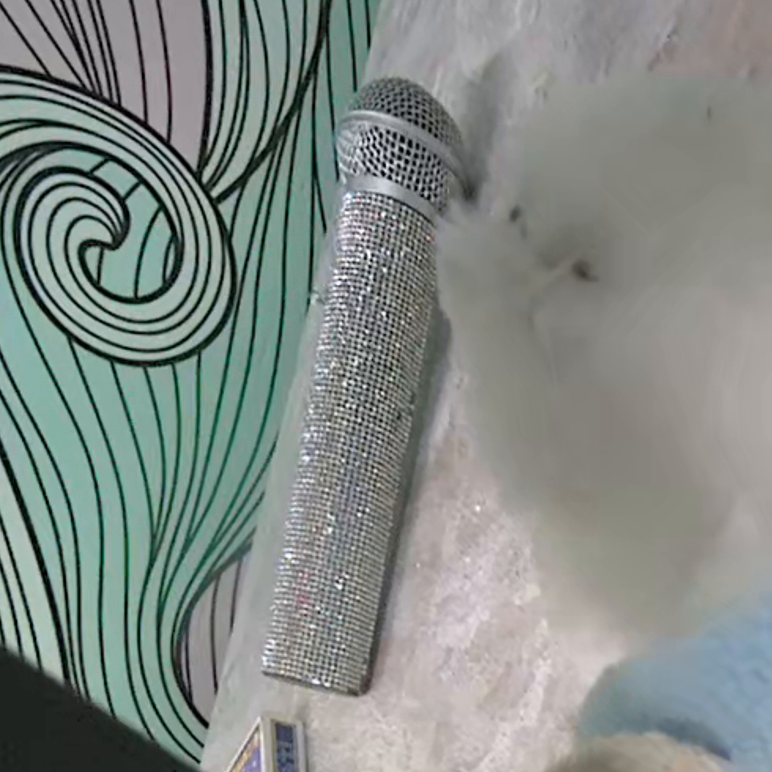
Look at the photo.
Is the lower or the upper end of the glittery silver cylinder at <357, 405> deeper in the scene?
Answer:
upper
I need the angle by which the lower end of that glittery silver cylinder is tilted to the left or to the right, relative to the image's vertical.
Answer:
left by 10°
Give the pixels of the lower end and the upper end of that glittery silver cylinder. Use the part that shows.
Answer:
<310, 685> and <412, 83>
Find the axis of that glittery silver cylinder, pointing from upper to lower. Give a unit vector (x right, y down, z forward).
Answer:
x=-0.25, y=0.93, z=-0.26
